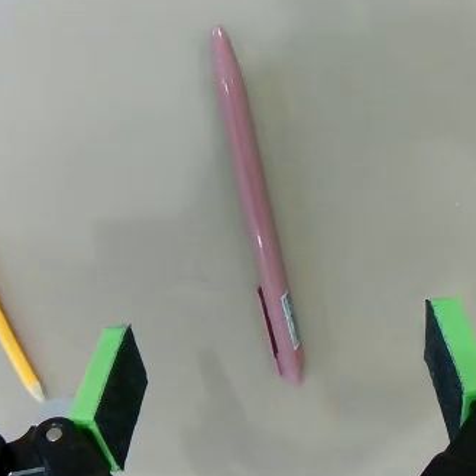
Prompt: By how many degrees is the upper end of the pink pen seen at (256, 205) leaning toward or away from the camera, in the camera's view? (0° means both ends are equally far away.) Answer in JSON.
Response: {"direction": "toward", "degrees": 22}

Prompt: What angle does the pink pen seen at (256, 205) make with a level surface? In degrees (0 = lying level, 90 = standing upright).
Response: 0 degrees

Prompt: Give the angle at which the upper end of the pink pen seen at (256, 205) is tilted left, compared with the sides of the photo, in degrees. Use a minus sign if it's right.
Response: 12

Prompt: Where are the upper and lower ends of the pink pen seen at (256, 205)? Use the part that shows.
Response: (219, 26) and (295, 384)

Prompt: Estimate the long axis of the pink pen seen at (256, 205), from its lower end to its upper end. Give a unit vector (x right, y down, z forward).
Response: [-0.21, -0.90, -0.38]

